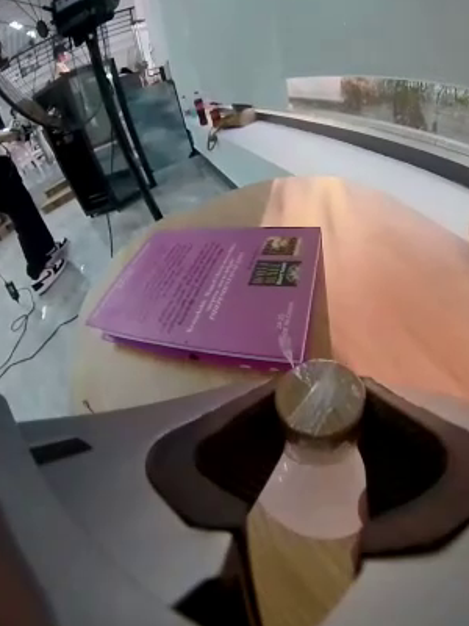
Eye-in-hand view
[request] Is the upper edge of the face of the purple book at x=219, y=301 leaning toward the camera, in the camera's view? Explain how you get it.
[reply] Normal (right, down, forward): (-0.33, -0.57, -0.75)
Result: No
